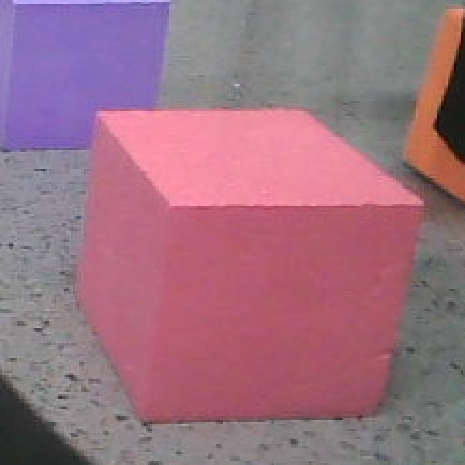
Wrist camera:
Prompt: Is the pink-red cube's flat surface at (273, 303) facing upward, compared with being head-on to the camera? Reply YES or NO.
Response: NO

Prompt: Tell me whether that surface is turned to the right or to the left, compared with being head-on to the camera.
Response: right

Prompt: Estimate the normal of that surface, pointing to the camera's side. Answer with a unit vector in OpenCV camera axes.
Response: [0.34, 0.46, -0.82]

